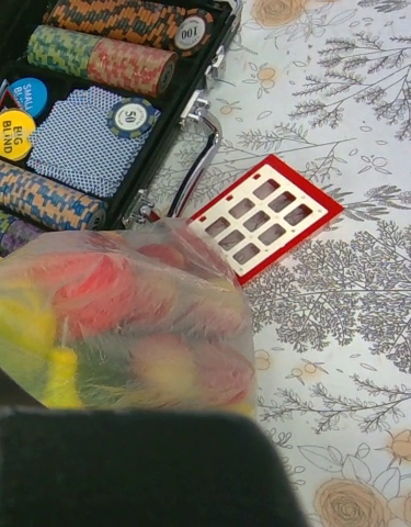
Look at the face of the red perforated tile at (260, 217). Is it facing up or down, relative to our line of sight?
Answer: up
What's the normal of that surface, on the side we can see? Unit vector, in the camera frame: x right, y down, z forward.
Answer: x=0.02, y=-0.27, z=-0.96
